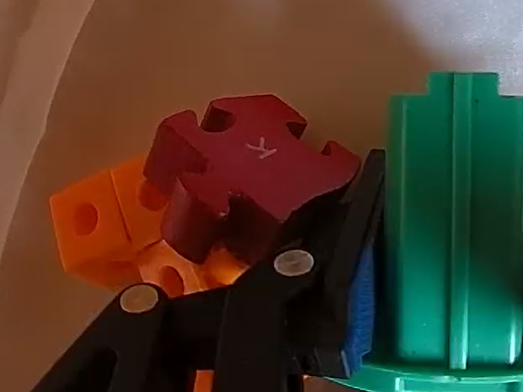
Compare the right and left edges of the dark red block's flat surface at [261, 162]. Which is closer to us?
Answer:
The left edge.
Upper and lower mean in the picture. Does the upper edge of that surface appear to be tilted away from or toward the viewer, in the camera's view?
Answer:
Away from the viewer.
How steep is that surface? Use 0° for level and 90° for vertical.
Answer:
37 degrees.
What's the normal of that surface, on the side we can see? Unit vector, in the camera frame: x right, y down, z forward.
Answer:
(0.19, -0.57, -0.80)
